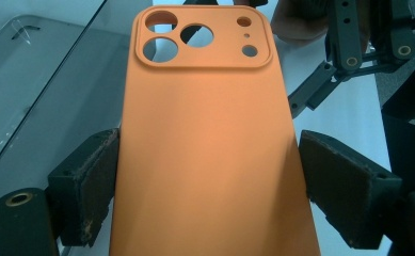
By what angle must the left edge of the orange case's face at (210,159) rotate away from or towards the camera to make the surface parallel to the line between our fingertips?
Turn it 2 degrees away from the camera

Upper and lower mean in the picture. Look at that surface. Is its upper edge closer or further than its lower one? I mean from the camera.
Further

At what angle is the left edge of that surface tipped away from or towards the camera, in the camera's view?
8 degrees towards

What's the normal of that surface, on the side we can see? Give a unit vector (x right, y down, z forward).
x=0.12, y=-0.38, z=-0.92

